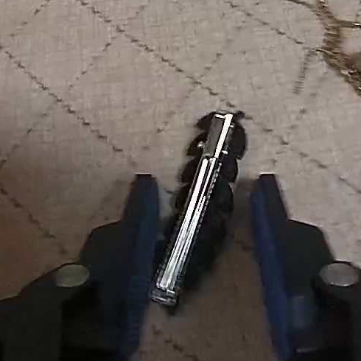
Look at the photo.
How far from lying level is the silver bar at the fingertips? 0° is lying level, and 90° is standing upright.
0°
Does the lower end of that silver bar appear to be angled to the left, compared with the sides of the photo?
yes
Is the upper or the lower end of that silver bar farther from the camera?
upper
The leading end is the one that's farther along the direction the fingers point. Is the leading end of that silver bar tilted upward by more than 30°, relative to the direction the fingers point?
yes
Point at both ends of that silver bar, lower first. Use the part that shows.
(x=161, y=304) and (x=228, y=111)
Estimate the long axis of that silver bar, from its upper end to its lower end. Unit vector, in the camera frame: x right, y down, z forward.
x=-0.33, y=0.90, z=-0.30
